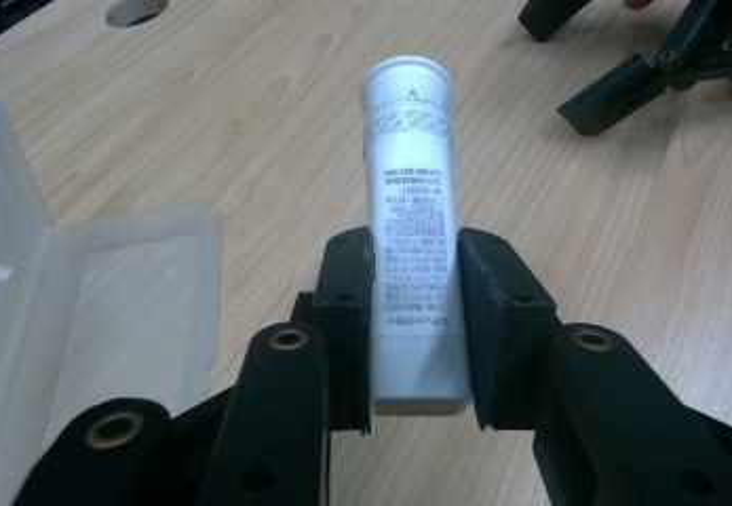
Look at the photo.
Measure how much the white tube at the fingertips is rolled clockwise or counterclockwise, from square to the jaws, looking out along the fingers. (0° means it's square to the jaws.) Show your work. Ends: upper [397, 57]; lower [426, 415]
Axis, lower to upper (right, down, forward): x=-0.03, y=-0.92, z=0.39
Fingers: x=0.01, y=-0.30, z=0.95
Result: 3 degrees counterclockwise
